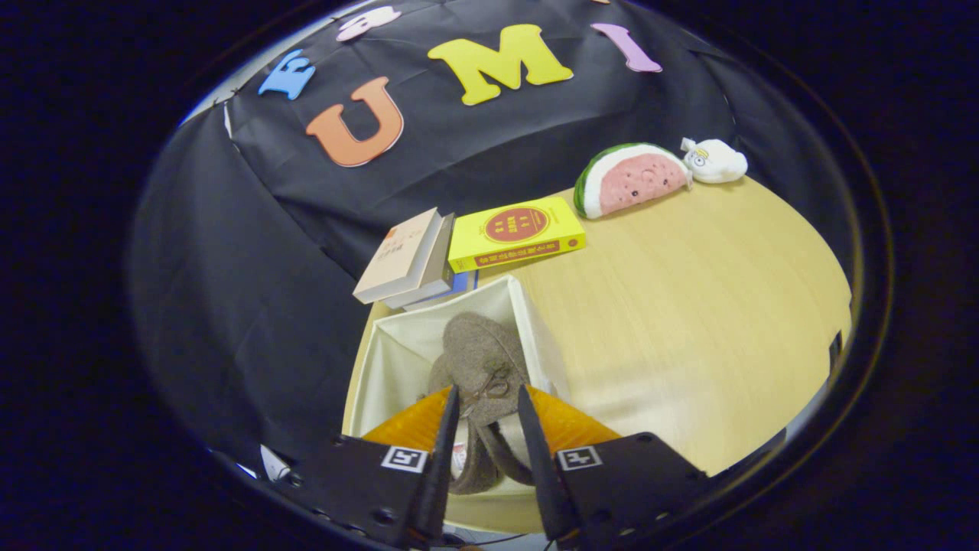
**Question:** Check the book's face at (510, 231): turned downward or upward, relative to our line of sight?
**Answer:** upward

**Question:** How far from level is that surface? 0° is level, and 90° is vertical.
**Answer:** 11°

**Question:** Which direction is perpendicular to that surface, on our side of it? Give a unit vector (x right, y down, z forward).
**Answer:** (-0.27, -0.64, -0.72)

